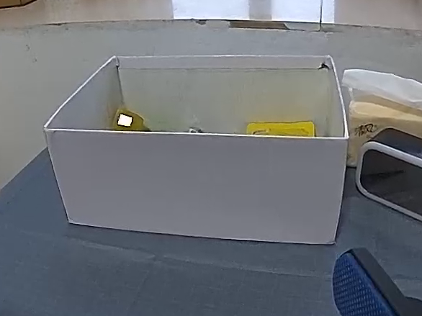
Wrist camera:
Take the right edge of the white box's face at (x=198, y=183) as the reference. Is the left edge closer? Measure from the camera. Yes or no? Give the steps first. Normal (right, down, forward): [-0.16, 0.55, -0.82]
Result: No
